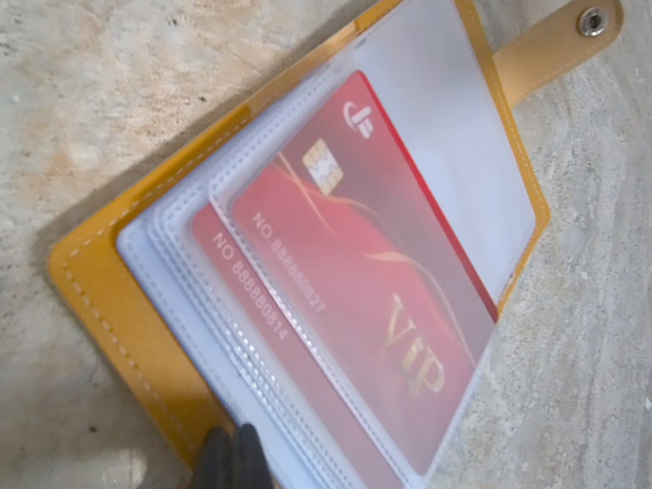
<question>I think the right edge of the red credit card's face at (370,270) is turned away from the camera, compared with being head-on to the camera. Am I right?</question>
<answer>Yes.</answer>
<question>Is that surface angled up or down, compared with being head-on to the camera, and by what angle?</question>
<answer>Up by 1°.</answer>
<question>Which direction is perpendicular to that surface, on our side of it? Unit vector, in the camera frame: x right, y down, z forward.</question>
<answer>x=0.70, y=-0.04, z=-0.72</answer>
